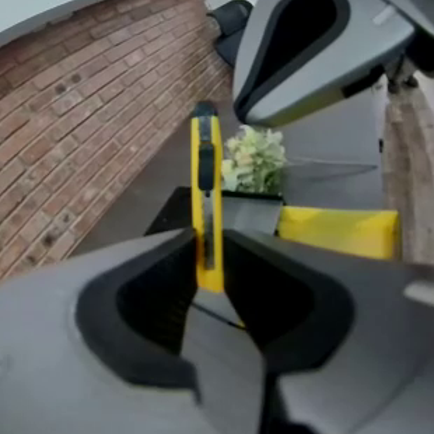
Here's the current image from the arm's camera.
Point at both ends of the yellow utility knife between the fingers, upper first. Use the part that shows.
<203, 101> and <210, 292>
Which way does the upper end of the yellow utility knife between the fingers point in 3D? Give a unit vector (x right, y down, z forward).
(-0.03, -0.96, -0.28)
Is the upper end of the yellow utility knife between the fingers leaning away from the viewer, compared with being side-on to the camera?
No
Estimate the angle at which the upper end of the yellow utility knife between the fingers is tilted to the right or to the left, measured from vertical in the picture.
2 degrees left
